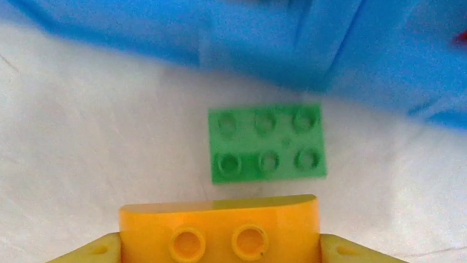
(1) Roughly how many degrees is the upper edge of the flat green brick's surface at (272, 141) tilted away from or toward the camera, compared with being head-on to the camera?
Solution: 7° away
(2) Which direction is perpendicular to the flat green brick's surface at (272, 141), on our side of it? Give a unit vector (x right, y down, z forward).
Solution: [0.03, -0.15, -0.99]
